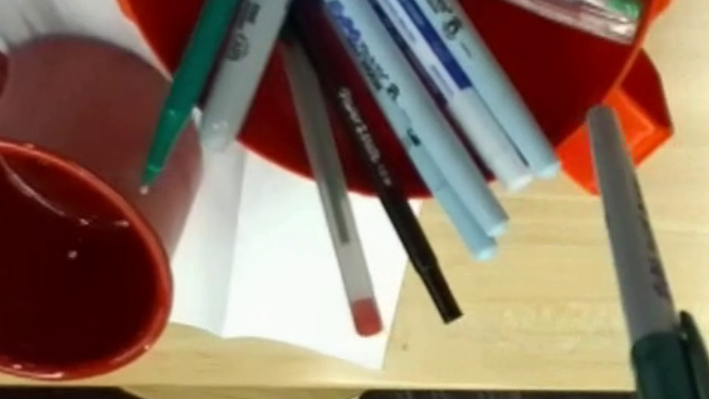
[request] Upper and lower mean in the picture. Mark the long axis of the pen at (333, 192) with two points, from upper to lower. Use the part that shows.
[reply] (293, 40) and (370, 335)
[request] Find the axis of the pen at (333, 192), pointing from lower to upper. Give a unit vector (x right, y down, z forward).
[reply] (-0.23, -0.94, 0.24)
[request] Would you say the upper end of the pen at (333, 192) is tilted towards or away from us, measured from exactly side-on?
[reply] away
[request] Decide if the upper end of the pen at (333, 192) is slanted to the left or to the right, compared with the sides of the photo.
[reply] left
